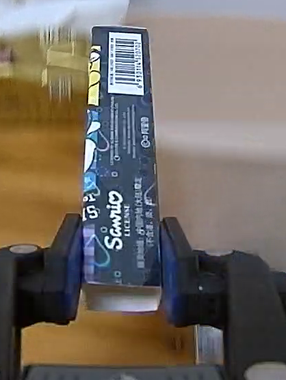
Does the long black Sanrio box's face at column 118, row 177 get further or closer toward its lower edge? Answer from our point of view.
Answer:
Closer
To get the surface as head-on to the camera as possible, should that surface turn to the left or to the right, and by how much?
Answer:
Turn it left by 2°
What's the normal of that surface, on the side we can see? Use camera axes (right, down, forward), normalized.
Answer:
x=0.06, y=-0.51, z=-0.86
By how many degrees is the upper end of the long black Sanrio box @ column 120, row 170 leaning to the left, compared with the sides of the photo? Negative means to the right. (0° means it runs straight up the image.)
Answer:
0
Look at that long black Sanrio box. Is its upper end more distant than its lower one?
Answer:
Yes
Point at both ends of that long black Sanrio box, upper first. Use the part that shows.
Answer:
column 120, row 26 and column 121, row 313
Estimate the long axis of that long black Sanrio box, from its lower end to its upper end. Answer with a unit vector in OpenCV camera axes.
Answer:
x=-0.03, y=-0.86, z=0.51
